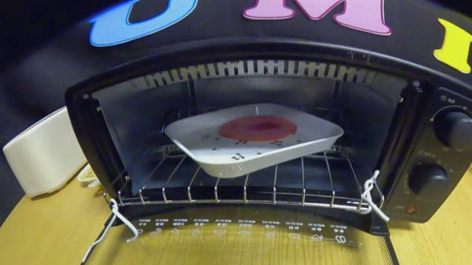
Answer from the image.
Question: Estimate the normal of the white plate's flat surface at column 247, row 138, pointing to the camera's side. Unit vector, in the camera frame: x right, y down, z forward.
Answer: x=-0.04, y=-0.90, z=-0.44

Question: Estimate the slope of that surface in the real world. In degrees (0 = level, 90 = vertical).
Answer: 5°

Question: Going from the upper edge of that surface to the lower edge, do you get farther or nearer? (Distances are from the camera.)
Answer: nearer

